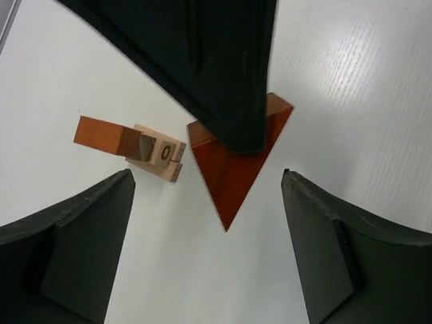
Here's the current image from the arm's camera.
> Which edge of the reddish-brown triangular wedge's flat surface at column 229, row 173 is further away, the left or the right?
Right.
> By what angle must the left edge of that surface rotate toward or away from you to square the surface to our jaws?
Turn it 7° away from me.
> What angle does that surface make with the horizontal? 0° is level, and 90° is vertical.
42°.
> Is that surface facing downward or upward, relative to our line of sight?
Down.
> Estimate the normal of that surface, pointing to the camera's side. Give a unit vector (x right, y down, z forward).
x=0.12, y=0.42, z=-0.90
